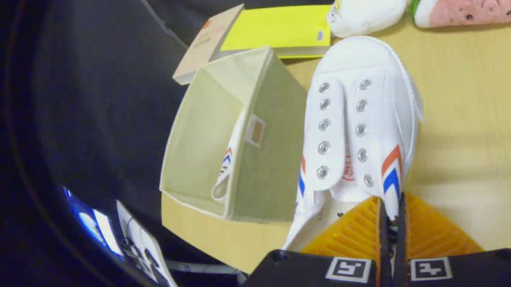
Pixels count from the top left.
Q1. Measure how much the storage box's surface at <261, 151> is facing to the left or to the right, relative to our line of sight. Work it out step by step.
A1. Normal (right, down, forward): [0.70, -0.01, -0.71]
Result: To the right by 46 degrees

